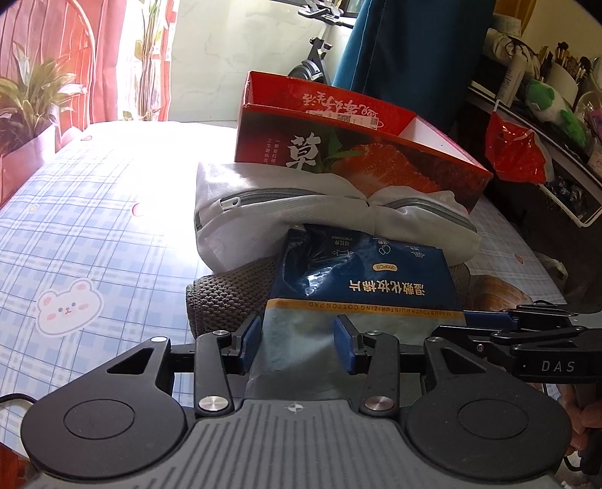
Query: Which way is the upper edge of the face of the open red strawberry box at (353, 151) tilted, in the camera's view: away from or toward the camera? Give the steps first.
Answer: Normal (right, down, forward): [0.13, 0.67, -0.73]
Result: toward
